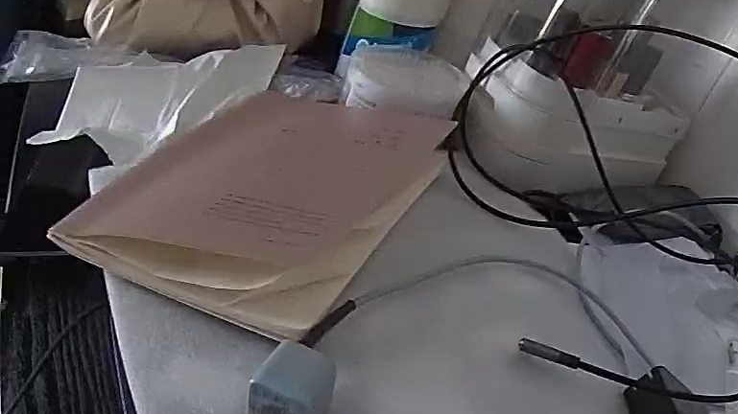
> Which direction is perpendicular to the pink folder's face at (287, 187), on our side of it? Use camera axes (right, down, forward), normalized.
[0.11, -0.91, -0.41]
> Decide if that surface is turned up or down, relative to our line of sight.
Up
